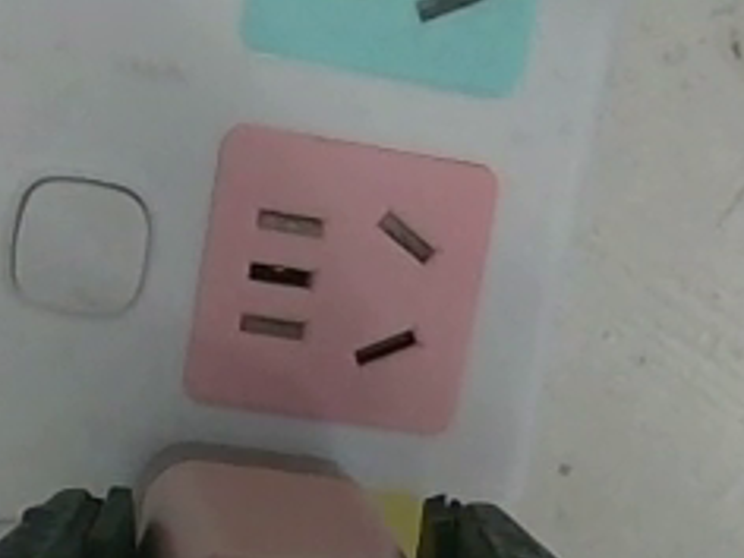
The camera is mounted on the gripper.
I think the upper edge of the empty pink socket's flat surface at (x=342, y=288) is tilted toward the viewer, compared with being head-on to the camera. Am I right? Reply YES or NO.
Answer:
YES
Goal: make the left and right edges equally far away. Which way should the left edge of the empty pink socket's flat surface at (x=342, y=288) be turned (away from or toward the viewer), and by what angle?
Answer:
turn it 10° away from the viewer
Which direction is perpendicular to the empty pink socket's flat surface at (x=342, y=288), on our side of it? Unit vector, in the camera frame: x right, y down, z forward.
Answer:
x=0.19, y=0.14, z=-0.97
